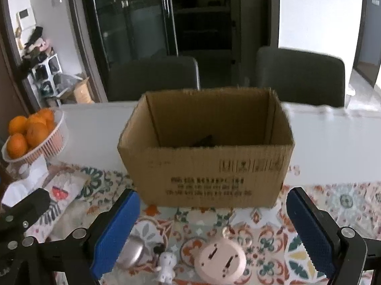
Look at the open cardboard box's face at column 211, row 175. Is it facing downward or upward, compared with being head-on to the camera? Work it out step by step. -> Normal (right, down, forward): x=-0.12, y=0.69, z=-0.71
Result: downward
